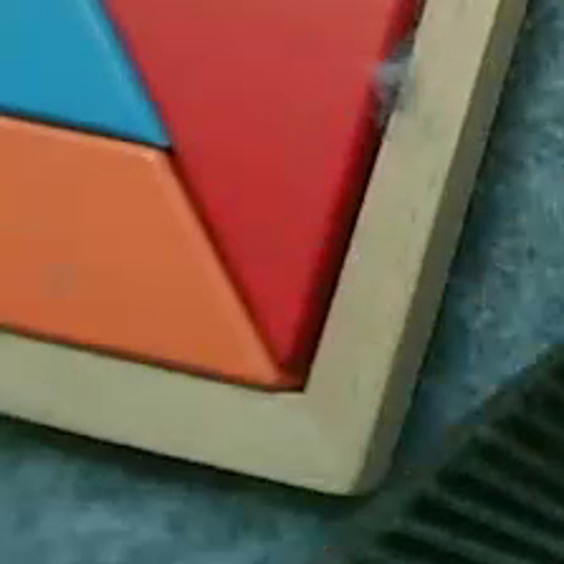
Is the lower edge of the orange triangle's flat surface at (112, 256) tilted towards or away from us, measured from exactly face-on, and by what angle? 4 degrees towards
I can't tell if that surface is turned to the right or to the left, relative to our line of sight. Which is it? Left
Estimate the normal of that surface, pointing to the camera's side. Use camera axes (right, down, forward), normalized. x=-0.50, y=-0.03, z=-0.87
